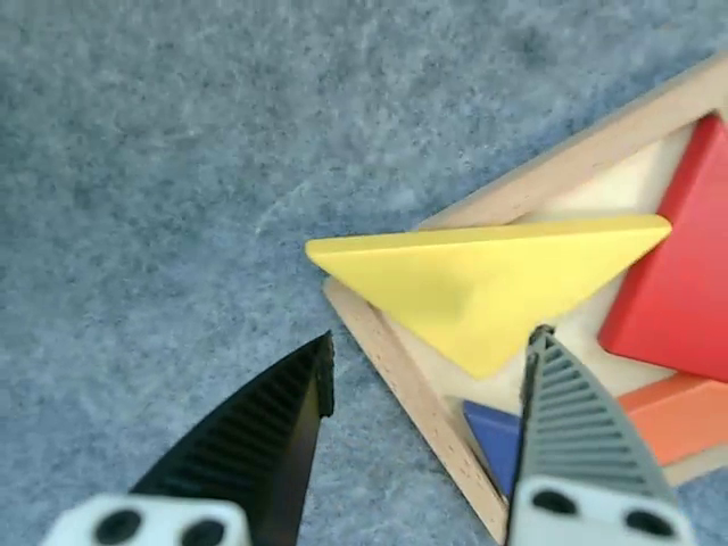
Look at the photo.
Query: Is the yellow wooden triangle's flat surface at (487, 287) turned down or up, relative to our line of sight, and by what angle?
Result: Down by 37°.
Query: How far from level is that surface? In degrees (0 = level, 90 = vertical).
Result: 13°.
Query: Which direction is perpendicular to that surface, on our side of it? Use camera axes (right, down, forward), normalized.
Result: (0.06, 0.56, -0.83)
